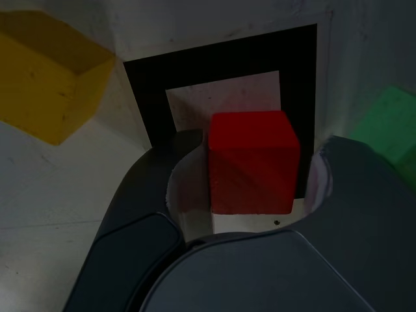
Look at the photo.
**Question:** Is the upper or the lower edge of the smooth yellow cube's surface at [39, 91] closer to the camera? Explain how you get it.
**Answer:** Normal (right, down, forward): (-0.02, 0.51, -0.86)
Result: the upper edge

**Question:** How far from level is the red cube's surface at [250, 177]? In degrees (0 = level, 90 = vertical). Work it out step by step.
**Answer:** Normal (right, down, forward): (-0.05, 0.42, -0.90)
Up: (-0.07, 0.53, -0.85)
Result: 7°

